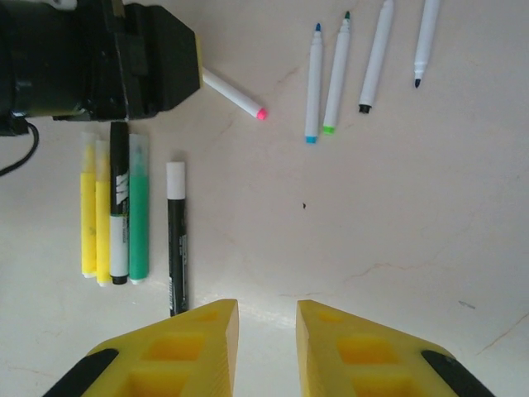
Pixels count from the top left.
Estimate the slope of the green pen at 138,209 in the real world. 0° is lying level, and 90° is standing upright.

1 deg

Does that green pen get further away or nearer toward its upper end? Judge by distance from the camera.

nearer

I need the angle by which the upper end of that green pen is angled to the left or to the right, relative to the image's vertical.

0 deg

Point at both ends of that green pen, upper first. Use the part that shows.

139,134 and 139,283

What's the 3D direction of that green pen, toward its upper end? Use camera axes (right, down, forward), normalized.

(0.05, -0.99, -0.12)

